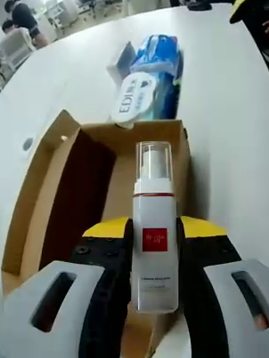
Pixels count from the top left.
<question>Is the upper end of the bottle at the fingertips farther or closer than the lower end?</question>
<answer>farther</answer>
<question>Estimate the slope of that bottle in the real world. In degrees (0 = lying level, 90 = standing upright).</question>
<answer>3°</answer>
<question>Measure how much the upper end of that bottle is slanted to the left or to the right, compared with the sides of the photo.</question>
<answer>0°</answer>
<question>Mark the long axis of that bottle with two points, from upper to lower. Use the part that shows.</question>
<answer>(153, 142) and (154, 313)</answer>
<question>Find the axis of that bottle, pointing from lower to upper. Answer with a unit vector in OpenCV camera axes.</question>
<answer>x=0.04, y=-0.91, z=0.42</answer>
